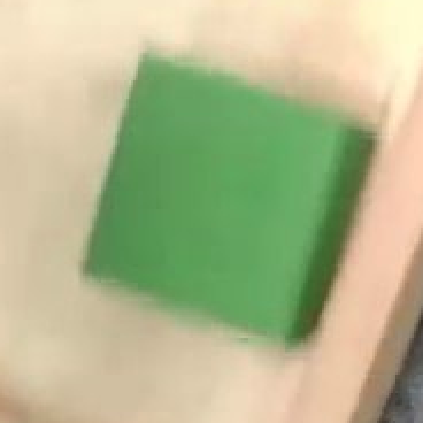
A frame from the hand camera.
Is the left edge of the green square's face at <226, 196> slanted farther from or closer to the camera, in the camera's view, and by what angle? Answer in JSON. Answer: {"direction": "farther", "degrees": 35}
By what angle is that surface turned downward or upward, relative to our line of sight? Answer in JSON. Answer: {"direction": "up", "degrees": 2}
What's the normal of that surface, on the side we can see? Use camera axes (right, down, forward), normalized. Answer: (-0.58, -0.02, -0.81)
